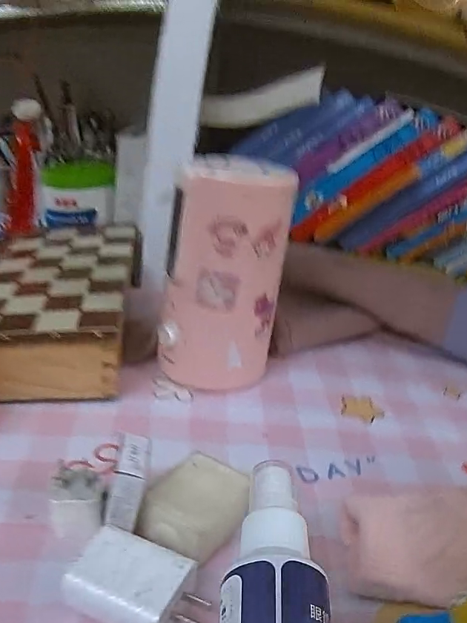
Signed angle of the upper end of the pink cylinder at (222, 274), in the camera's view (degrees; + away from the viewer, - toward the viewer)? -21
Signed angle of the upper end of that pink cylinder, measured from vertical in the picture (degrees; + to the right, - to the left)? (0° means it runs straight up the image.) 8
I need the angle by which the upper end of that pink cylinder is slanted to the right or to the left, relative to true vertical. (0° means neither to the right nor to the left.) 1° to the left
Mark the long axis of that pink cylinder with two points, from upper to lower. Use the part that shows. (239, 157) and (207, 391)
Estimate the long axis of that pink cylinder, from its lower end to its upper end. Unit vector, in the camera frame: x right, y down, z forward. (0.12, -0.91, -0.40)
